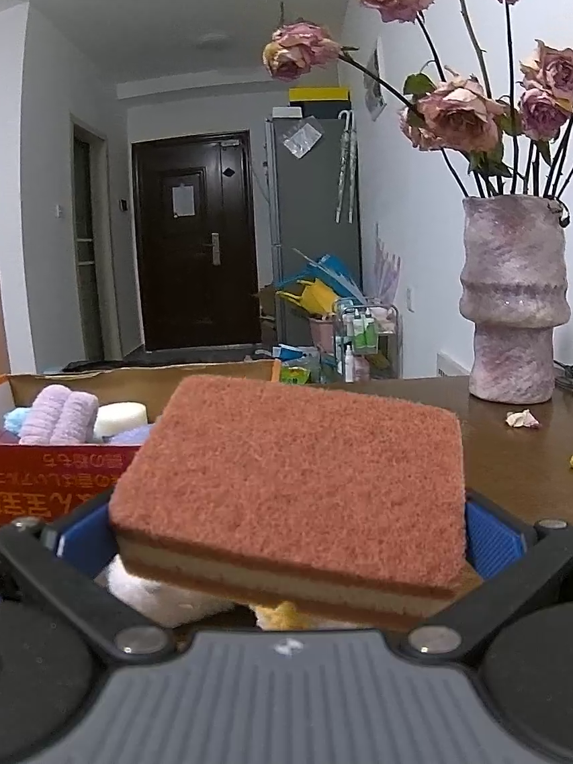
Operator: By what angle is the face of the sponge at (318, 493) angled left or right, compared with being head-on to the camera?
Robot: Right by 6 deg
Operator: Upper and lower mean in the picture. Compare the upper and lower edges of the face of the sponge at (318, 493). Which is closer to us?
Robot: Lower
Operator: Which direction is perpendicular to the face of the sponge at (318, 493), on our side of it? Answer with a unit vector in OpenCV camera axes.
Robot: (0.04, -0.77, -0.64)
